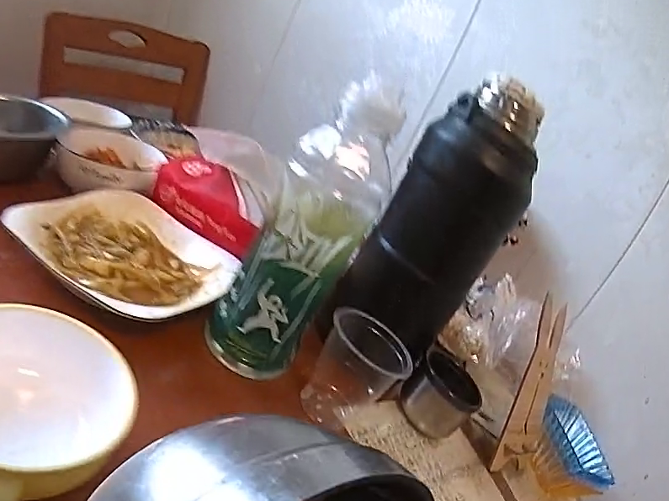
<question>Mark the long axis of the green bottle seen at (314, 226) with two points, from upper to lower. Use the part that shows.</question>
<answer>(386, 81) and (234, 371)</answer>
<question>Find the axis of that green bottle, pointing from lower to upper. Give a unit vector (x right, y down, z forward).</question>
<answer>(0.50, -0.83, -0.24)</answer>
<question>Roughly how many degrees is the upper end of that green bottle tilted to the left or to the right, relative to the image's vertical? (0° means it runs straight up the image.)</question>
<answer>28° to the right</answer>
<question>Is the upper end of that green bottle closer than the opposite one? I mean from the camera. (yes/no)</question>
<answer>yes</answer>
